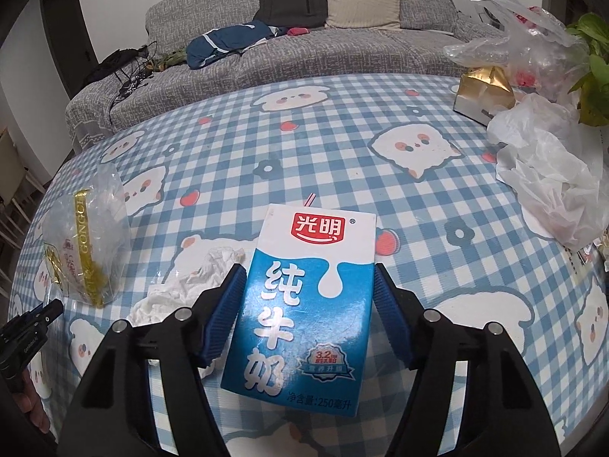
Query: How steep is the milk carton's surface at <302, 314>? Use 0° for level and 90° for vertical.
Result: 2°
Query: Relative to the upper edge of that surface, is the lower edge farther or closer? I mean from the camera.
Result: closer
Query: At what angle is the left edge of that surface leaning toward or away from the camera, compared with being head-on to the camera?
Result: 5° away
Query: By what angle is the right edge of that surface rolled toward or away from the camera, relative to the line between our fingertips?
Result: 3° toward
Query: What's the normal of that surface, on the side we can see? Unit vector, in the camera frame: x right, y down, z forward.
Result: x=-0.08, y=-0.53, z=-0.85
